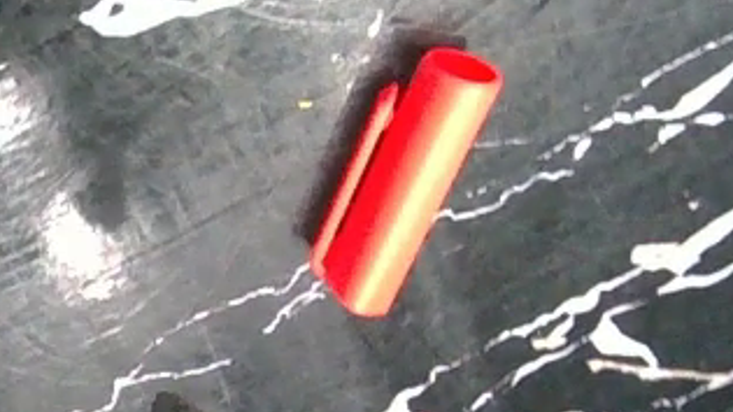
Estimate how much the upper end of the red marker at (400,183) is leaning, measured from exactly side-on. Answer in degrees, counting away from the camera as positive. -25
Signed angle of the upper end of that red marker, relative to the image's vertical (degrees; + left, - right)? -26
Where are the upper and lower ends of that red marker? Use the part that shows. (463,52) and (340,306)
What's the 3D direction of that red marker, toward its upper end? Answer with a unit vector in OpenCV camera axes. [0.36, -0.82, -0.45]
